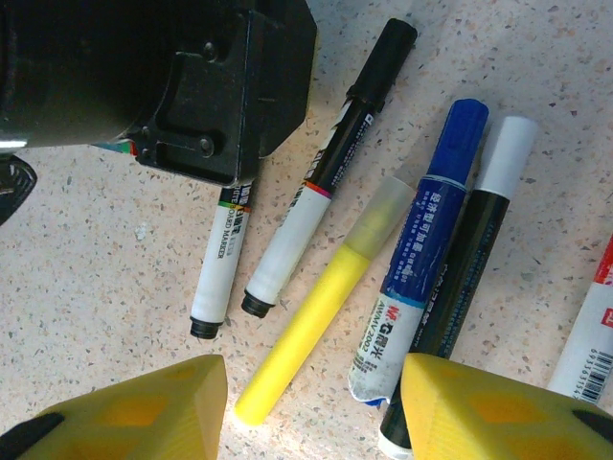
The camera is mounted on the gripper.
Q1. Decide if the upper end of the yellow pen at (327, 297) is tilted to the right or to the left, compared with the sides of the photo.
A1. Right.

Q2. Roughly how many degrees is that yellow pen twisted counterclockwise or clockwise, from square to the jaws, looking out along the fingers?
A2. CW by 35 degrees.

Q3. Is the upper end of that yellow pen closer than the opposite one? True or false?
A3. True.

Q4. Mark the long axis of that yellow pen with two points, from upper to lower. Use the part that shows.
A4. (404, 182) and (242, 421)

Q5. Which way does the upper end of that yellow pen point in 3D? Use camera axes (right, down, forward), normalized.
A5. x=0.54, y=-0.83, z=-0.11

